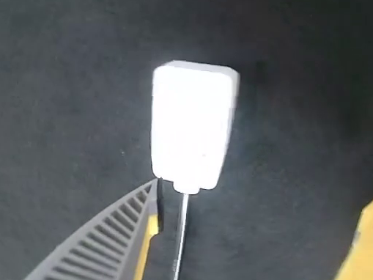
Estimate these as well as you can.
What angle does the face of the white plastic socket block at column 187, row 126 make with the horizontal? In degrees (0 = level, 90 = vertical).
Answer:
10°.
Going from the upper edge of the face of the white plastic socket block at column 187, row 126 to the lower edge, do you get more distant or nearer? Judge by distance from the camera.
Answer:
More distant.
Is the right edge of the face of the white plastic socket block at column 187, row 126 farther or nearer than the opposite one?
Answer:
Nearer.
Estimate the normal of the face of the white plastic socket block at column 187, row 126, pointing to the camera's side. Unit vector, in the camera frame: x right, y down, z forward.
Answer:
[-0.32, 0.43, -0.85]
